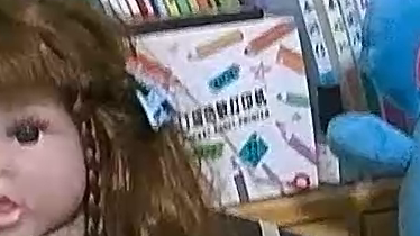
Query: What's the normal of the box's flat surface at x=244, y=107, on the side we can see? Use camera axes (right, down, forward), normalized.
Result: [0.42, 0.06, -0.90]
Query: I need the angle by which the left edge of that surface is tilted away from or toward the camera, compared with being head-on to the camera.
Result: toward by 27 degrees
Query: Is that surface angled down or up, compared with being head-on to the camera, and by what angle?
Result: down by 3 degrees
